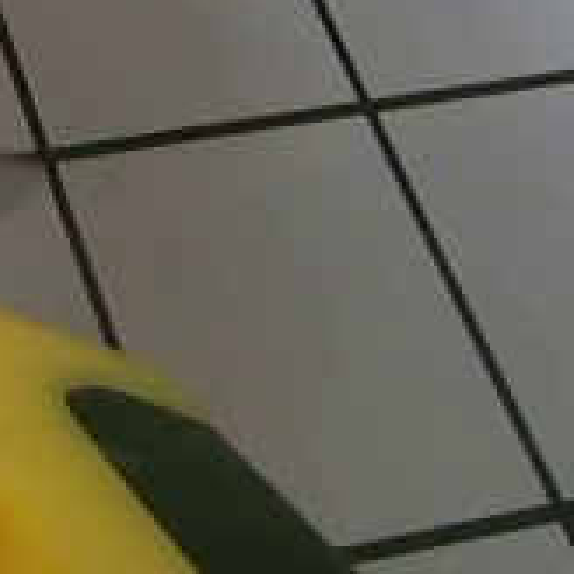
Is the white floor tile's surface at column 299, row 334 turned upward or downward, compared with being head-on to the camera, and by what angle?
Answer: 12 degrees upward
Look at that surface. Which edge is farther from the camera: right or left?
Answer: the right edge
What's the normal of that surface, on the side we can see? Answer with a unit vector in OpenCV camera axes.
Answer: x=0.57, y=-0.20, z=-0.80
